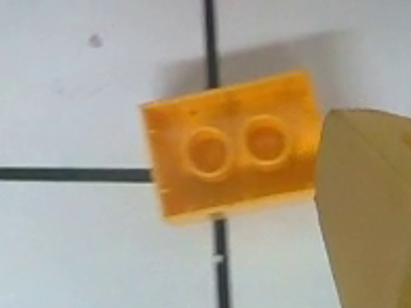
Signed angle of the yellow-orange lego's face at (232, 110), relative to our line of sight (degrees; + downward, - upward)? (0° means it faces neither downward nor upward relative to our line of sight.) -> -8
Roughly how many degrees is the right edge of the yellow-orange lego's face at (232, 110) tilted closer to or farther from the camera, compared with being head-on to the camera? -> closer by 6 deg
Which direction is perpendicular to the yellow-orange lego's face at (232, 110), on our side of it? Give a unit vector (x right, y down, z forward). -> [-0.13, -0.09, -0.99]
